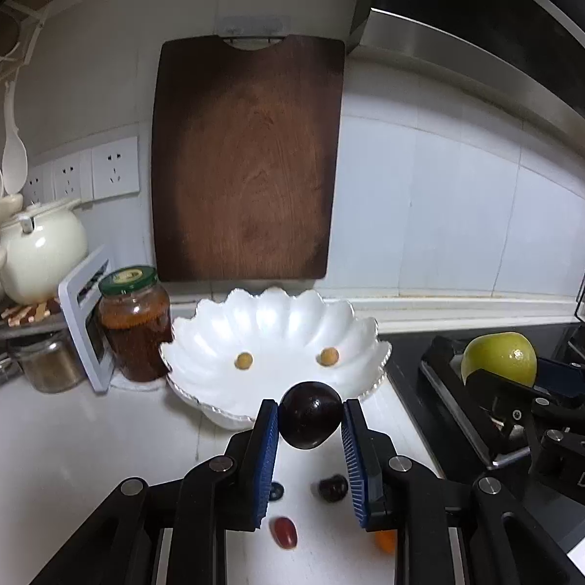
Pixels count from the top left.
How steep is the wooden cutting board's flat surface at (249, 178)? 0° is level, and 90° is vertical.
89°
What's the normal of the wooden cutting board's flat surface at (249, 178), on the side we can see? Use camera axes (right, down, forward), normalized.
[0.11, 0.40, -0.91]
